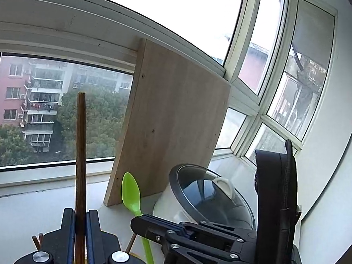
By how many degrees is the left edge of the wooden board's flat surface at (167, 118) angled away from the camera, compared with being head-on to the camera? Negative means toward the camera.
-54
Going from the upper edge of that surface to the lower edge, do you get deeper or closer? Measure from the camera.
deeper
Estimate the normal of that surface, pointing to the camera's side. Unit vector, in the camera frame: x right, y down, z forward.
(0.78, 0.35, -0.52)
